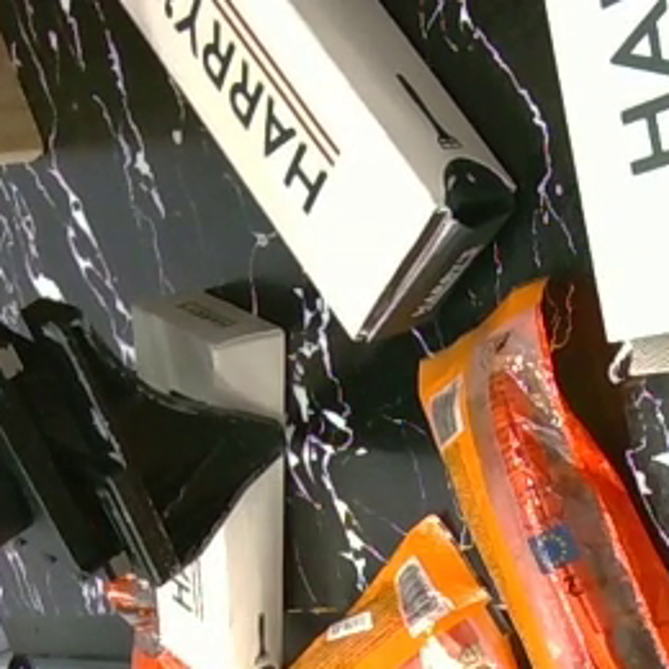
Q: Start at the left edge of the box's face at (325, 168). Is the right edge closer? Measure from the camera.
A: yes
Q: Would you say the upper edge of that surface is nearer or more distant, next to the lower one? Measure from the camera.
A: nearer
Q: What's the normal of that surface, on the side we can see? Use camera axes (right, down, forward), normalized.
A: x=-0.75, y=0.21, z=-0.63
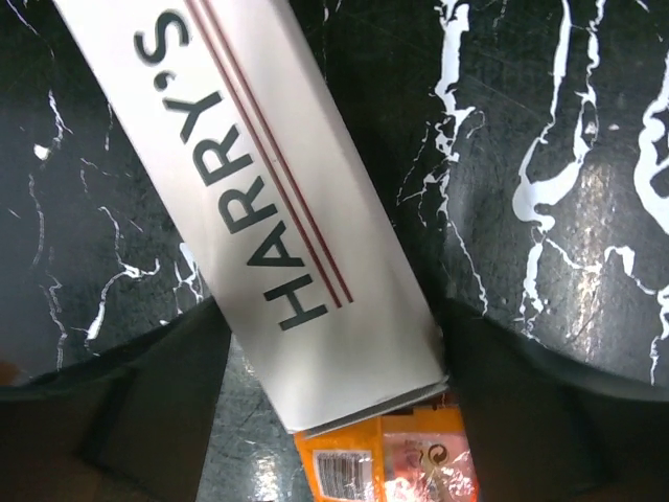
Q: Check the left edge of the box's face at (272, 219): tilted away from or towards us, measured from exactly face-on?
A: away from us
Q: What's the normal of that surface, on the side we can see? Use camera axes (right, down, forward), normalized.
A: x=-0.10, y=0.22, z=-0.97
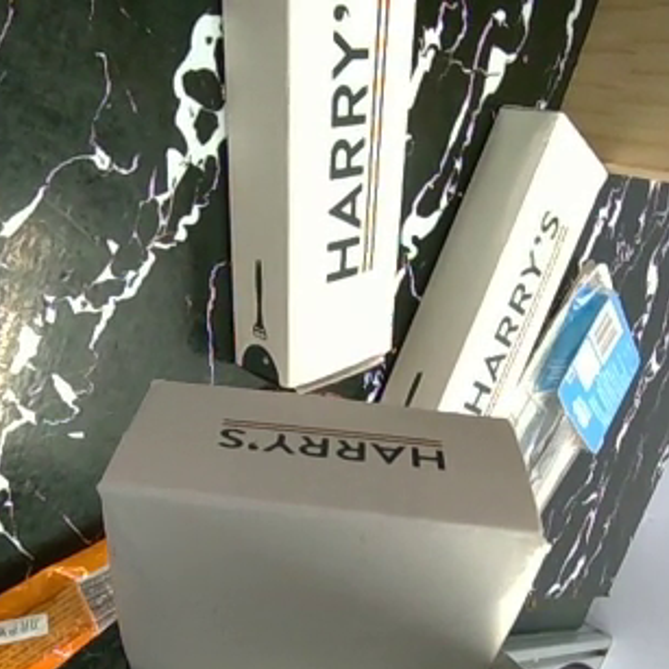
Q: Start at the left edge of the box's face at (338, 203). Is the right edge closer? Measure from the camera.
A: no
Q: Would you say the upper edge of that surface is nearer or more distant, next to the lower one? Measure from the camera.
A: nearer
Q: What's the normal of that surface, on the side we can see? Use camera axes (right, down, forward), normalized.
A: x=0.71, y=0.26, z=-0.65
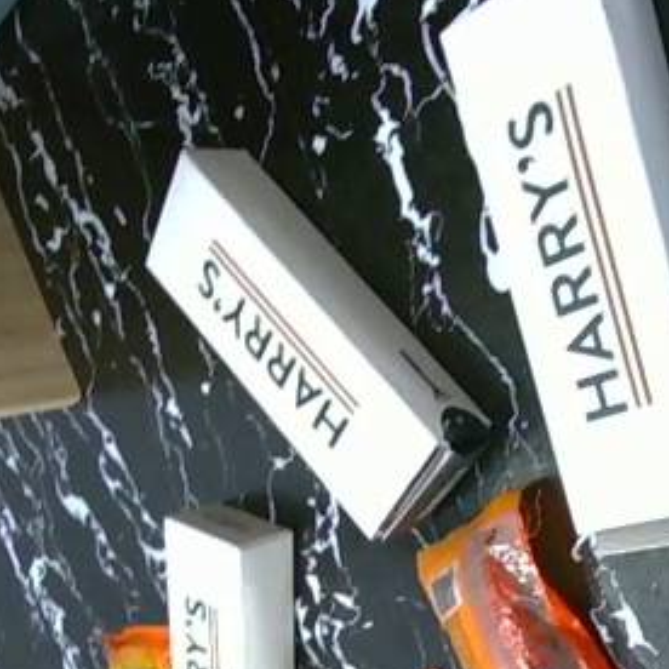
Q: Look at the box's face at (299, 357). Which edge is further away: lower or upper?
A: the lower edge
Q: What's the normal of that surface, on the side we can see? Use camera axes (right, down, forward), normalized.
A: x=-0.70, y=0.11, z=-0.71
